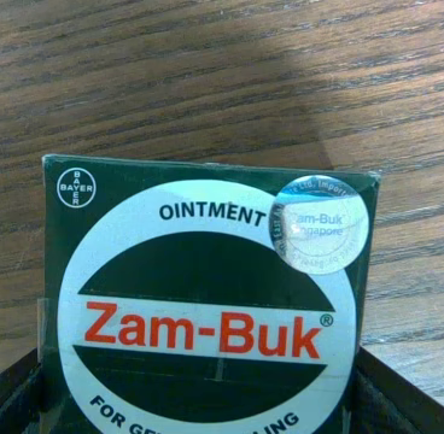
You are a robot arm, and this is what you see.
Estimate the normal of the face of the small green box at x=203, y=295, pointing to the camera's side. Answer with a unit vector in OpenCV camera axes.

(0.04, 0.05, -1.00)

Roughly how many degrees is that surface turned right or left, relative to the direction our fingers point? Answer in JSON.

{"direction": "left", "degrees": 3}

